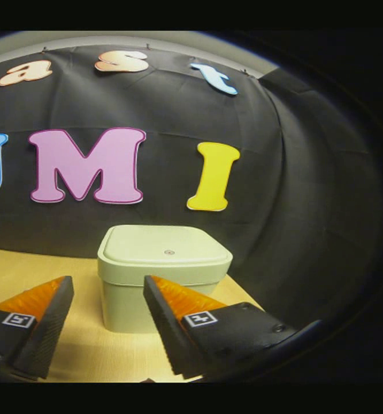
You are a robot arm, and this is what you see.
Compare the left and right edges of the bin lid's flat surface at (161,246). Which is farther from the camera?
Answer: the right edge
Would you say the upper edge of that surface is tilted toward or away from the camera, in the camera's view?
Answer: away from the camera
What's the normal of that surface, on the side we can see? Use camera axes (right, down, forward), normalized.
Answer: x=0.09, y=-0.99, z=-0.14
